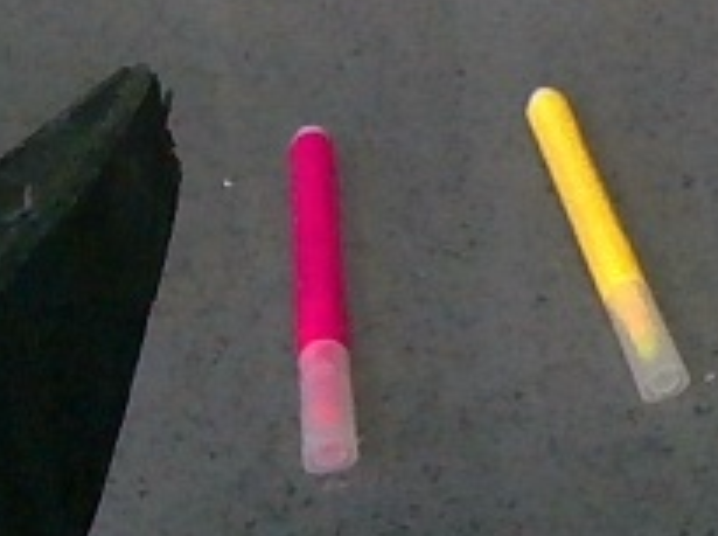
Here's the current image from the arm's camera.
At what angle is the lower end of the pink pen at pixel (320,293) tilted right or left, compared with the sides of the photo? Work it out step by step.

Ends: lower (330,472); upper (311,127)
Result: 3° right

